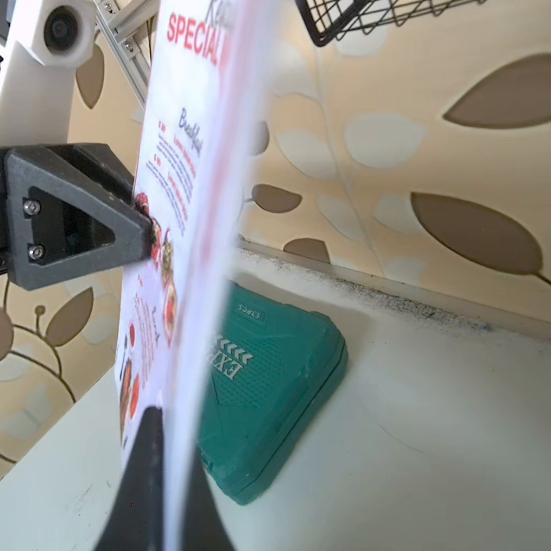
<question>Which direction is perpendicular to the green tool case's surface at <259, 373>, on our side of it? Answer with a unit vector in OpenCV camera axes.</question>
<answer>[-0.34, -0.70, -0.63]</answer>
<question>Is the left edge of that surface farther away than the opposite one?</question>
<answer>yes</answer>
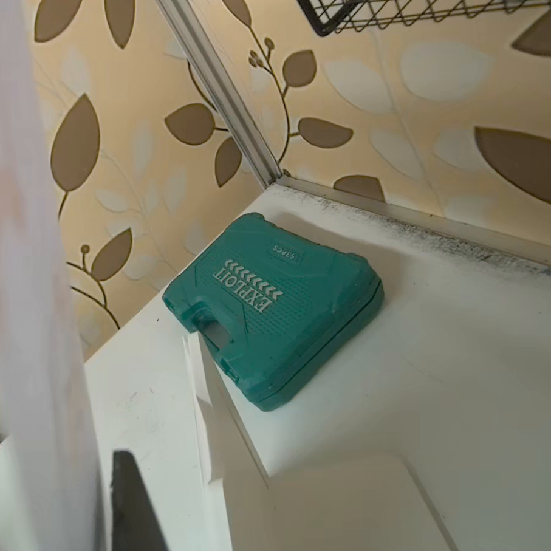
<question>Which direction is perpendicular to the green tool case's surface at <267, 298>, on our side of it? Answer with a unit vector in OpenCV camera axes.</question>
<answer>[-0.41, -0.63, -0.66]</answer>
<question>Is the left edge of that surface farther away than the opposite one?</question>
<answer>yes</answer>
